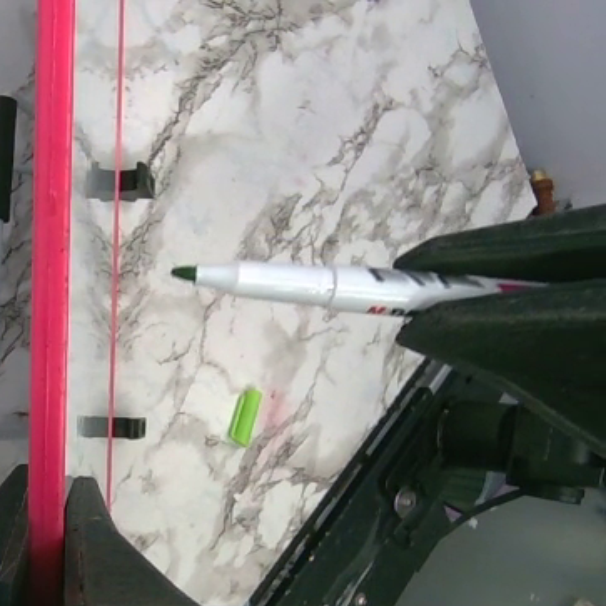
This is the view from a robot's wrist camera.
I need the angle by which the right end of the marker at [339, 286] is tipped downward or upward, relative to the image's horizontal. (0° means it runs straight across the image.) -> 3 degrees down
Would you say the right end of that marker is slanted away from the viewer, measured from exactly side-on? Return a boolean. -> true
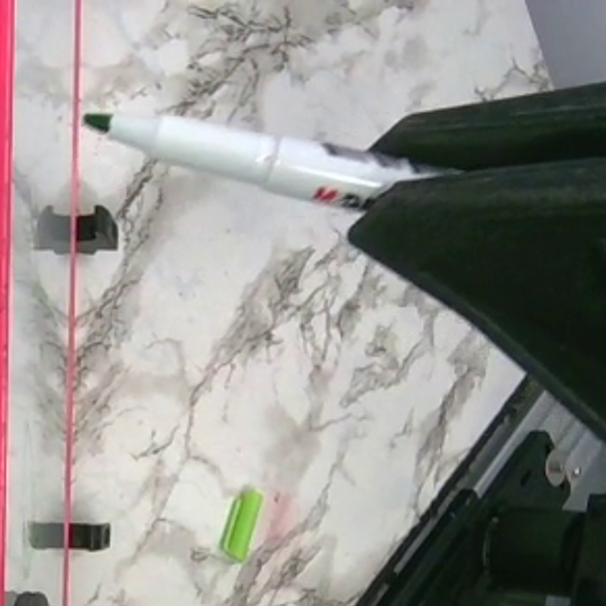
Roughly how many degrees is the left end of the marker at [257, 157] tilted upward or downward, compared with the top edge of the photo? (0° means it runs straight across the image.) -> 12 degrees up
